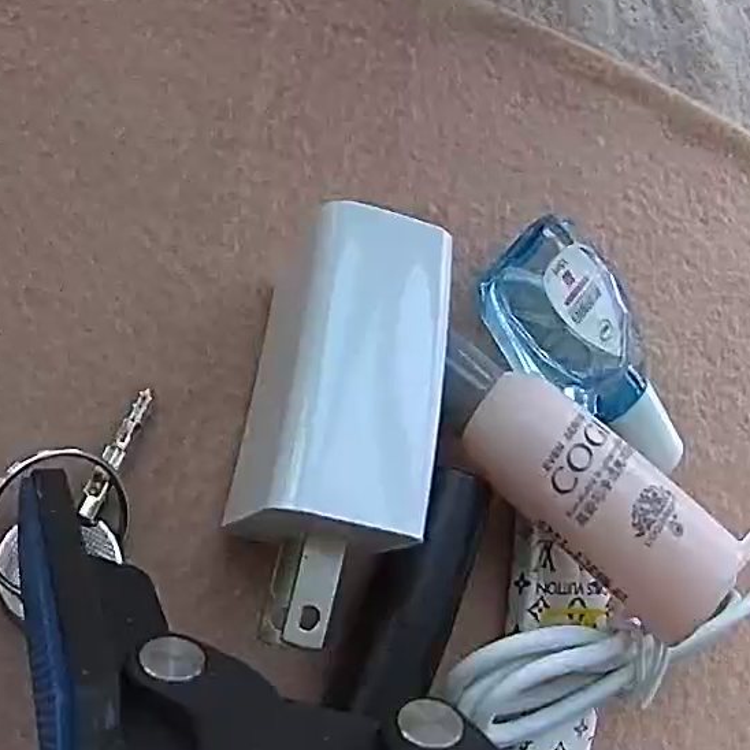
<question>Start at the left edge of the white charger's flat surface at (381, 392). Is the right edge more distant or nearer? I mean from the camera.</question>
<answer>more distant</answer>
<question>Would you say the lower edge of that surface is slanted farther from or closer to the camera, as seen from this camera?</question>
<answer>closer to the camera</answer>
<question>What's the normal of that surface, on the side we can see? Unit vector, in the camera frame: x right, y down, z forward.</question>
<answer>(0.40, -0.27, -0.88)</answer>
